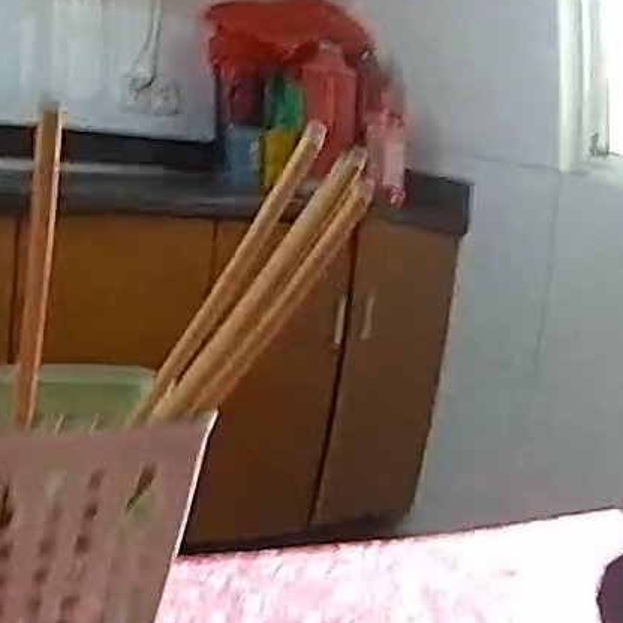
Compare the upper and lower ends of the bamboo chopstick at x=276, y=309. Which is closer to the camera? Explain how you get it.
Ends: upper x=369, y=186; lower x=177, y=428
Axis, lower to upper (right, down, forward): x=0.65, y=-0.74, z=-0.14
Result: upper
